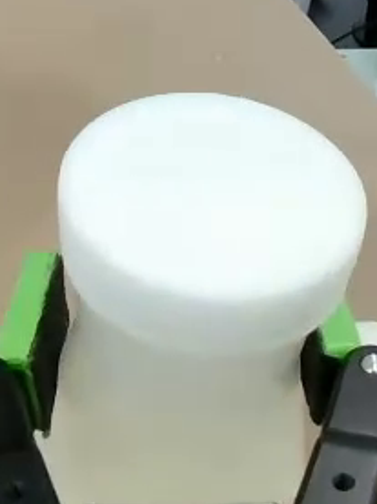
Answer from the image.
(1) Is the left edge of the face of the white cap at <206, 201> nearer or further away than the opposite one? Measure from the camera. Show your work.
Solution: Normal (right, down, forward): [0.08, -0.69, -0.72]
Result: Nearer.
